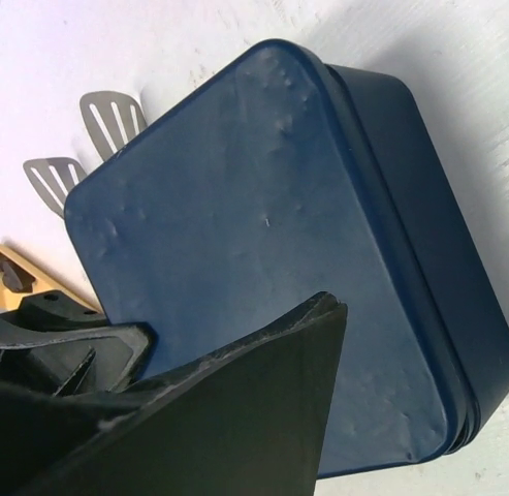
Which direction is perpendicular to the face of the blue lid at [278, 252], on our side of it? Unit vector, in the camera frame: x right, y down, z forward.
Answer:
x=-0.70, y=0.19, z=-0.69
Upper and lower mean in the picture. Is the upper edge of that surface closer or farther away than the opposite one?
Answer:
Closer.
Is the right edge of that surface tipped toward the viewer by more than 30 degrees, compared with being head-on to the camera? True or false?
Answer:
True.
